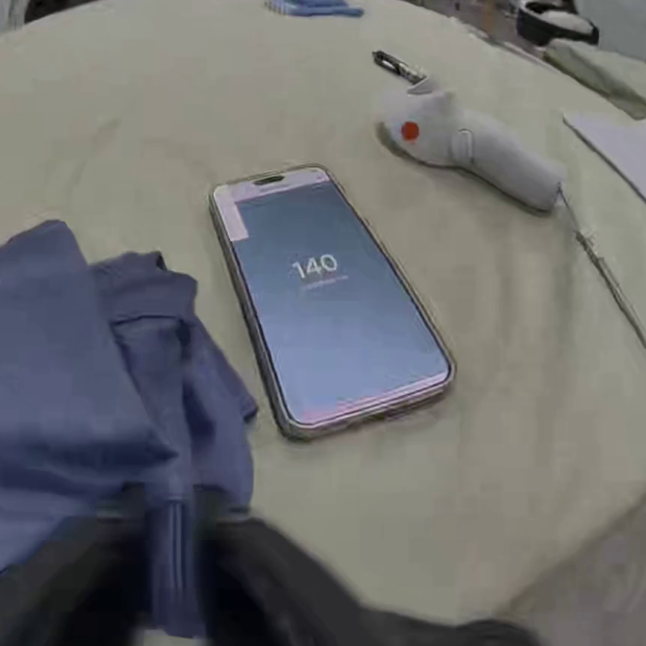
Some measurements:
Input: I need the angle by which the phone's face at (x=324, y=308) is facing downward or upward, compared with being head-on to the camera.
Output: upward by 38°
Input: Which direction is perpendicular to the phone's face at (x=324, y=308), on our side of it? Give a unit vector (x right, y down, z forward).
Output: [0.10, -0.59, -0.80]
